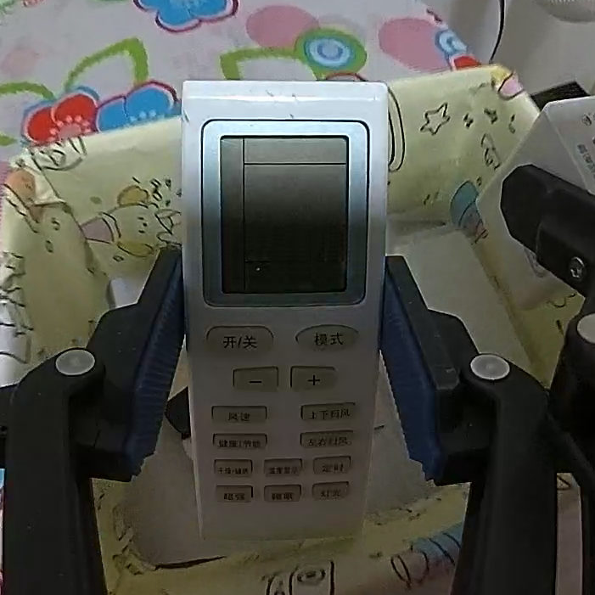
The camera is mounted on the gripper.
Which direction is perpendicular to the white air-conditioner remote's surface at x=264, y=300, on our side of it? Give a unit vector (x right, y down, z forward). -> x=0.08, y=0.32, z=-0.94
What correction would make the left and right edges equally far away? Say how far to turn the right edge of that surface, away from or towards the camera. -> Turn it 1 deg towards the camera.
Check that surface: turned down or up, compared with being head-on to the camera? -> Down.
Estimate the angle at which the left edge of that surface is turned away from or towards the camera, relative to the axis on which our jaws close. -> 1 deg towards.
